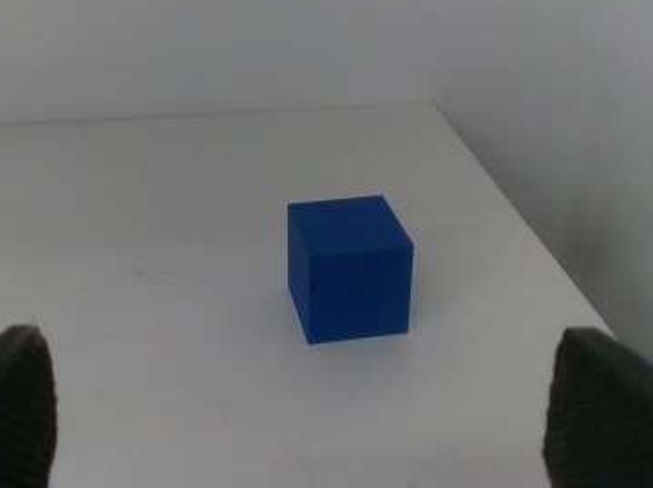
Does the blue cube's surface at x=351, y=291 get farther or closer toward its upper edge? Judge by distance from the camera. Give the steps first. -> Normal (right, down, forward): (0.23, 0.54, -0.81)
Result: Closer.
